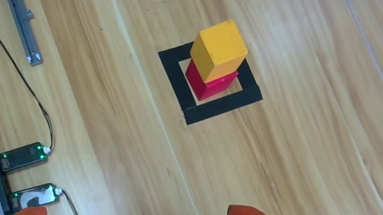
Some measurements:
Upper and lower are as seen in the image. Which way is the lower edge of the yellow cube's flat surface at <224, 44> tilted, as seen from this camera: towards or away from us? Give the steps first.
Normal (right, down, forward): (0.22, -0.38, -0.90)
Result: towards
